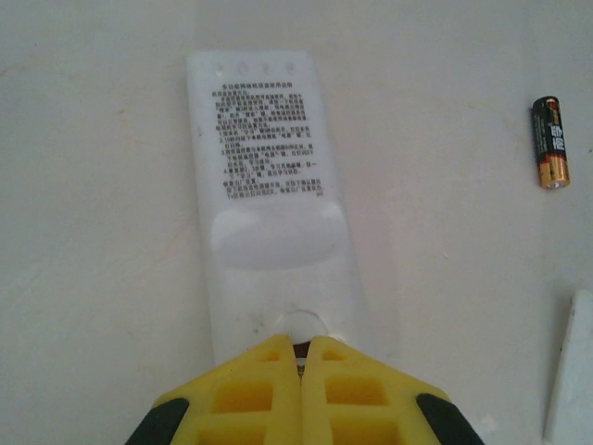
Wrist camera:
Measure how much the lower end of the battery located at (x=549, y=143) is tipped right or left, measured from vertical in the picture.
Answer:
10° right.
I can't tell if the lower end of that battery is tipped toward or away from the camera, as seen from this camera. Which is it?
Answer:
Toward.
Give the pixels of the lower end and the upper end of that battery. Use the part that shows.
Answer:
(x=557, y=188) and (x=541, y=97)
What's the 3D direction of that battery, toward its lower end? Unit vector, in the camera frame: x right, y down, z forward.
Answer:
x=-0.06, y=0.95, z=-0.29
